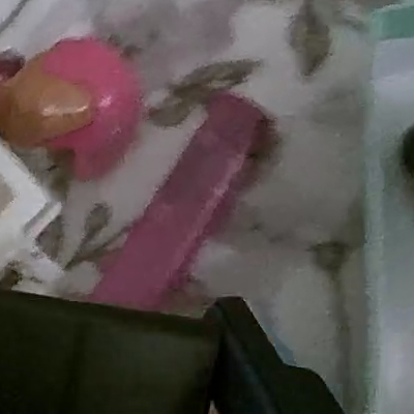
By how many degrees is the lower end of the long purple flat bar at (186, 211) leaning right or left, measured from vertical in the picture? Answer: Left by 35°.
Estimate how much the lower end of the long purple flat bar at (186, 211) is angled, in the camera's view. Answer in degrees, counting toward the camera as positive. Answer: 6
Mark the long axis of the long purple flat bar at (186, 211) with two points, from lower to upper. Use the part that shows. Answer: (112, 315) and (256, 105)
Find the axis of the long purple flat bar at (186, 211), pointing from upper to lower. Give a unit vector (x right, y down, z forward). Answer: (-0.56, 0.82, -0.13)
